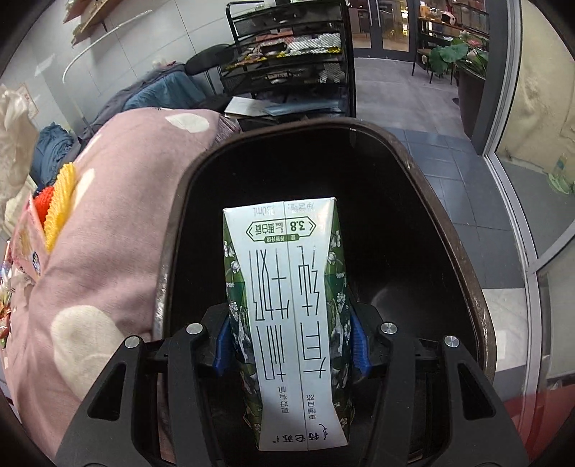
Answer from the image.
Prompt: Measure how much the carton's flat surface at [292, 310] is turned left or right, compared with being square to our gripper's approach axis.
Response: 2° right

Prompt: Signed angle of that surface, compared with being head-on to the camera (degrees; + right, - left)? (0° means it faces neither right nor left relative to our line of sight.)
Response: 2

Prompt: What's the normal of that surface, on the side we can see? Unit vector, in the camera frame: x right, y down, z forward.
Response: [0.02, -0.16, -0.99]

